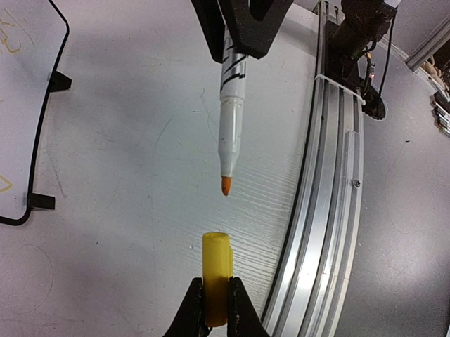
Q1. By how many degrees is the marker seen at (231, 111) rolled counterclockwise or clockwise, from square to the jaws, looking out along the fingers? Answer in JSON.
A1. {"direction": "CW", "degrees": 4}

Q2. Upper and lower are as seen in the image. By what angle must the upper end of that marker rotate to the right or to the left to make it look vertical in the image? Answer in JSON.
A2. {"turn": "left", "degrees": 3}

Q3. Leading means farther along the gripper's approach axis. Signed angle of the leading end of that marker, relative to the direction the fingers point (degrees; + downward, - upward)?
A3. -63

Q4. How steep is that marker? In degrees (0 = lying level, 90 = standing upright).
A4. 21 degrees

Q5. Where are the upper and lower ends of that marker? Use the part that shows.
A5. (235, 27) and (227, 195)

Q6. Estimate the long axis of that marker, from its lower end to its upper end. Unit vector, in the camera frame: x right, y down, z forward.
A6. (0.05, -1.00, 0.01)

